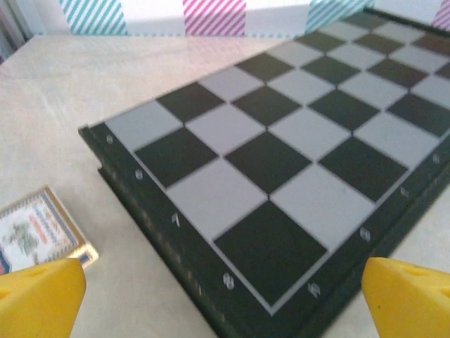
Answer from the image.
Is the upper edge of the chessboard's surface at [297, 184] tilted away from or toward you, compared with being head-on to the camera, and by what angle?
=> 39° away from me.
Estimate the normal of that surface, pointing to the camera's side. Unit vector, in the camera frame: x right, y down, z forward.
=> [0.01, -0.66, -0.75]
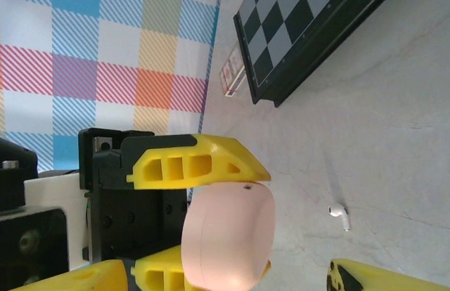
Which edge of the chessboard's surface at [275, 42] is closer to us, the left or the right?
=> The right edge.
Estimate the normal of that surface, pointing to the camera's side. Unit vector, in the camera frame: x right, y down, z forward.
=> [-0.89, -0.06, -0.45]
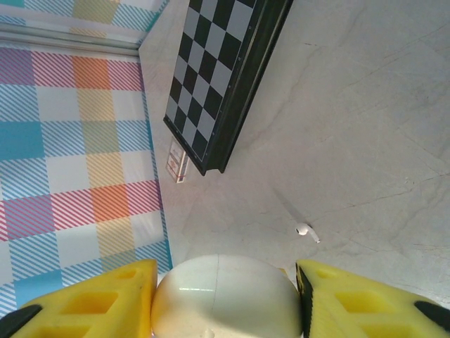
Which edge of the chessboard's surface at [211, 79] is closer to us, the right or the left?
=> The right edge.
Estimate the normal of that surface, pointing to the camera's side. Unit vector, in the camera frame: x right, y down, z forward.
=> [-0.80, 0.11, -0.59]
